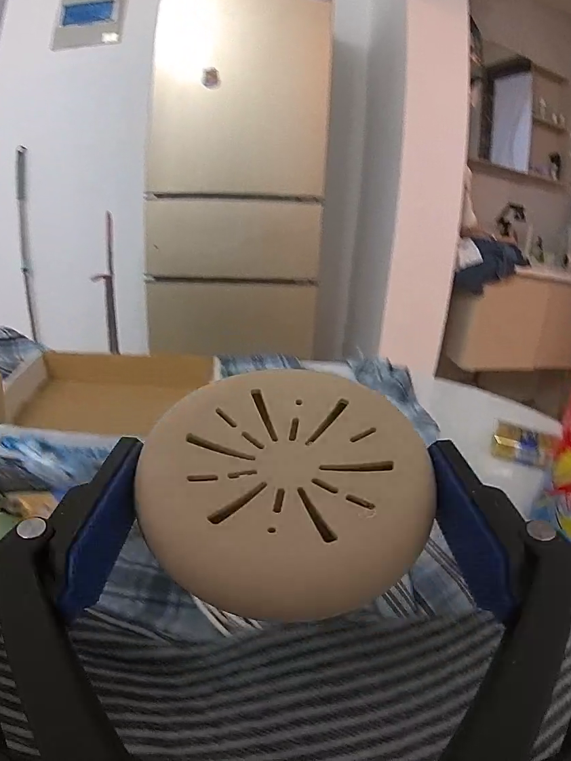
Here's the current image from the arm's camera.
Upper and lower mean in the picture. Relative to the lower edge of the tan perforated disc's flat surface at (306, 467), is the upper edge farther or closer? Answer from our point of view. farther
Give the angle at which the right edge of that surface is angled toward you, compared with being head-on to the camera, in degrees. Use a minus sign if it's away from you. -5
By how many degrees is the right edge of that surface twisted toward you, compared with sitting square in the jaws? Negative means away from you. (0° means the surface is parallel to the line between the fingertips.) -1
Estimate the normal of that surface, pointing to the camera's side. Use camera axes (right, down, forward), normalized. (0.03, -0.74, -0.67)
